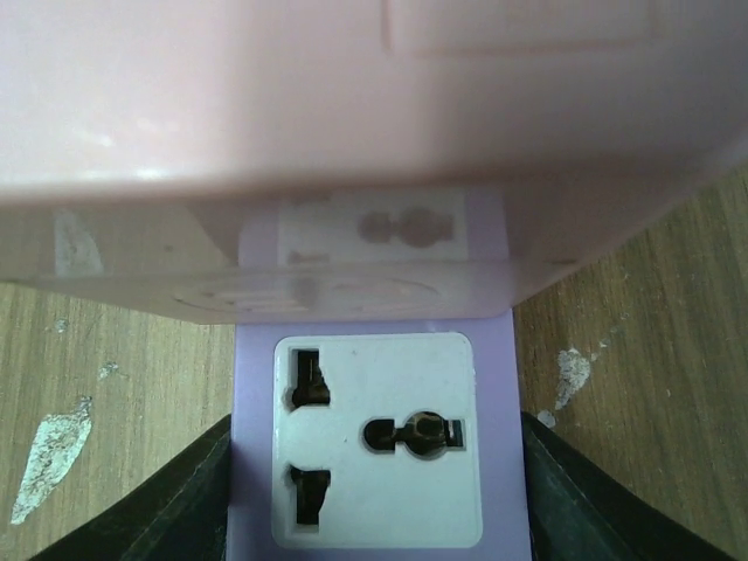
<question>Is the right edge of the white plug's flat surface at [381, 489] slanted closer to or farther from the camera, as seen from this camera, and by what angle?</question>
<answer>3° closer</answer>
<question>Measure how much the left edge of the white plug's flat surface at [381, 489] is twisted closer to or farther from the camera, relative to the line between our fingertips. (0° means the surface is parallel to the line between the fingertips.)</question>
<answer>3° farther</answer>
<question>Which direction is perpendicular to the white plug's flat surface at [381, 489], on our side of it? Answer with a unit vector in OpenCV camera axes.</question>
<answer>(-0.07, -0.25, -0.97)</answer>
